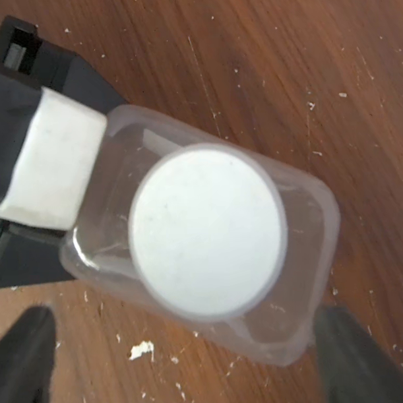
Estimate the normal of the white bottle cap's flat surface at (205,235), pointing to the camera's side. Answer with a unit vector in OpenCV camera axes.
[0.12, 0.05, -0.99]
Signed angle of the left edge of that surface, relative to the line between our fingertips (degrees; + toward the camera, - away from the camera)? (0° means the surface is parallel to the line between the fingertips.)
2
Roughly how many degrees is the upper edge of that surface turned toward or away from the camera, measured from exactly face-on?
Toward by 7°.
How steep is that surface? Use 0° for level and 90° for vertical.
7°.
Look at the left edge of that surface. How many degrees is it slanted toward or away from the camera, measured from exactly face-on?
Toward by 7°.
